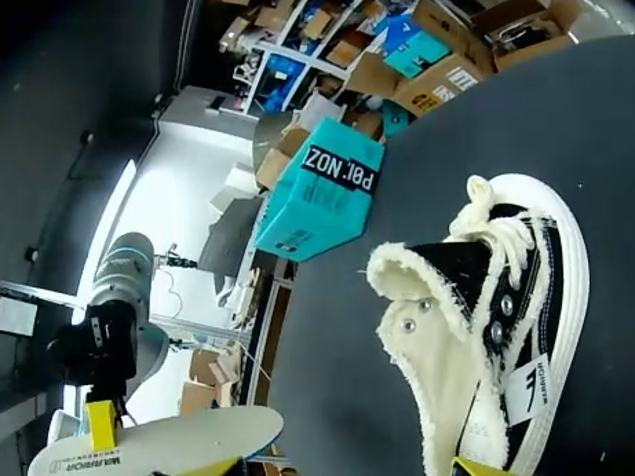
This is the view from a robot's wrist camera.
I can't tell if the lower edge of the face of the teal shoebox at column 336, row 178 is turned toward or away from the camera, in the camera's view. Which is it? Toward.
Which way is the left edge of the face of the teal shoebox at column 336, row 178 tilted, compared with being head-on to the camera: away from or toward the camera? Toward.
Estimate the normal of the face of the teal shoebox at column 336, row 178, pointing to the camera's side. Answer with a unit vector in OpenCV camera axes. (0.38, -0.22, -0.90)
